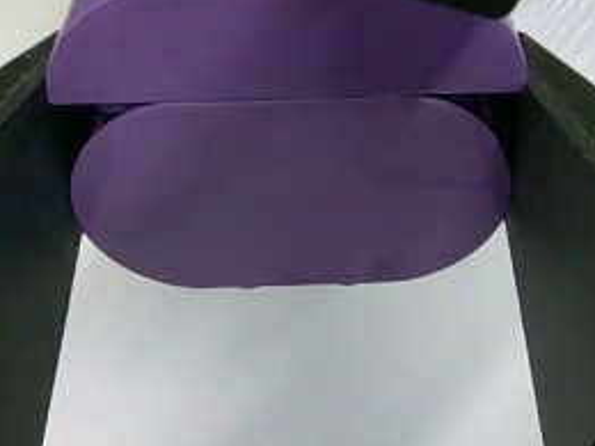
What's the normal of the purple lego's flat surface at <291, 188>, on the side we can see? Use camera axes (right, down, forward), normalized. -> x=0.00, y=0.73, z=-0.68
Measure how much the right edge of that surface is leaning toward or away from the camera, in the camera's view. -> toward the camera by 1°
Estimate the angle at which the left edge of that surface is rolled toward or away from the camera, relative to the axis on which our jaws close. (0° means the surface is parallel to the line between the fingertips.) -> toward the camera by 1°
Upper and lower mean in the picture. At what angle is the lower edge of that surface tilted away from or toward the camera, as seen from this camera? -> away from the camera by 45°
